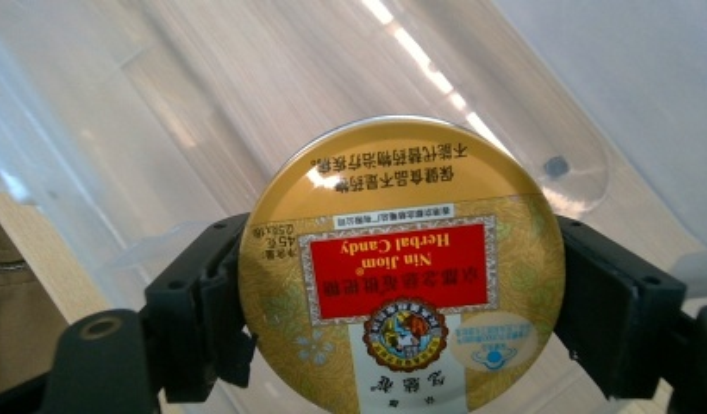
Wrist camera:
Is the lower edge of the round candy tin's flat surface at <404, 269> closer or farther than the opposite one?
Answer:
Farther.
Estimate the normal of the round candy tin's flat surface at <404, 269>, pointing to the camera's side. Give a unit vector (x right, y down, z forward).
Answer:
x=-0.01, y=0.16, z=-0.99
